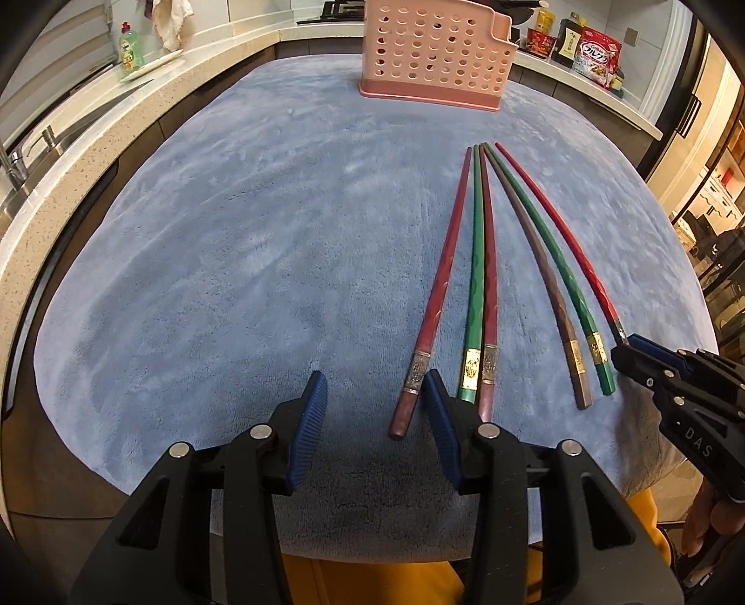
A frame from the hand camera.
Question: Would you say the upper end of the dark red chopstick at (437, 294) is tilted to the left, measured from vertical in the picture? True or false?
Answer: false

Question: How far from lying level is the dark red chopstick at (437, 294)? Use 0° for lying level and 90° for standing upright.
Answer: 1 deg

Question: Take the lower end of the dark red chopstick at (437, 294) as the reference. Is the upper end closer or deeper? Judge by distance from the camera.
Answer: deeper

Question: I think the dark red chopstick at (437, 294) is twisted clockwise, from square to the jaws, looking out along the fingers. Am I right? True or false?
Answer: true

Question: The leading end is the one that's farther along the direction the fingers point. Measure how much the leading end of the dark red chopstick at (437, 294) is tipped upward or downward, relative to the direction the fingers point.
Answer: up by 44 deg

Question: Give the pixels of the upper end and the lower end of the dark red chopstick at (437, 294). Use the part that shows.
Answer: (469, 147) and (394, 439)

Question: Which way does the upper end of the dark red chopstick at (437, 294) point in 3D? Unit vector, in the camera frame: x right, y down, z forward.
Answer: (0.33, -0.81, 0.48)

